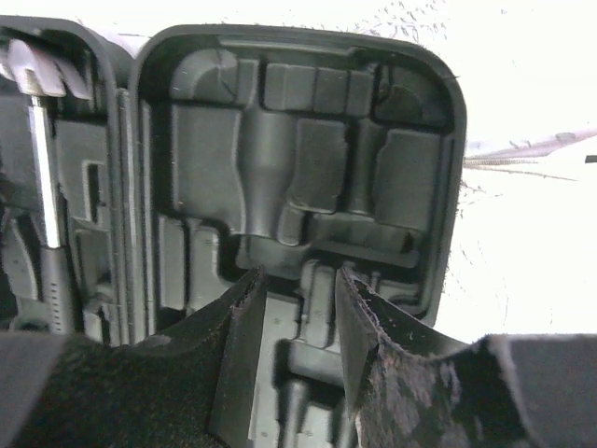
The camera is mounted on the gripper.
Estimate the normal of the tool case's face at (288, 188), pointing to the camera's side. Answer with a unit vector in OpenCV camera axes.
(-0.39, 0.21, -0.90)
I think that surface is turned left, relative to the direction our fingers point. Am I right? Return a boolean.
true
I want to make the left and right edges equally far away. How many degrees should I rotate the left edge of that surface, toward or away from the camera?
turn it toward the camera by 25°
